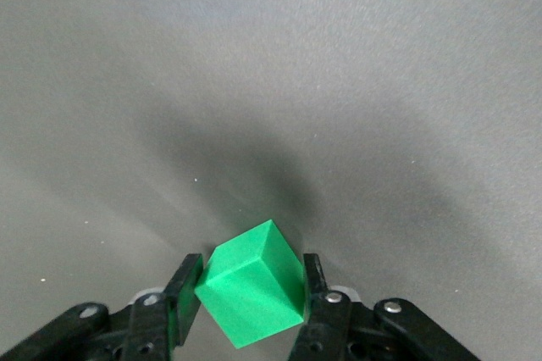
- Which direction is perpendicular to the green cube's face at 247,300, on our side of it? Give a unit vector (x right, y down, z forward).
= [-0.17, 0.30, -0.94]
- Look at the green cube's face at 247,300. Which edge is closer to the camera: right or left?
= right
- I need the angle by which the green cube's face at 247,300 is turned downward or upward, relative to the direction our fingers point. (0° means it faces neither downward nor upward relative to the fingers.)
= 9° down
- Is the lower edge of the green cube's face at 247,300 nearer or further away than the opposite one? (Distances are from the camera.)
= further away
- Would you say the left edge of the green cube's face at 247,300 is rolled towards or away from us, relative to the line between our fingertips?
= away
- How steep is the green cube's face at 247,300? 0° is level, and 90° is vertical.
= 1°
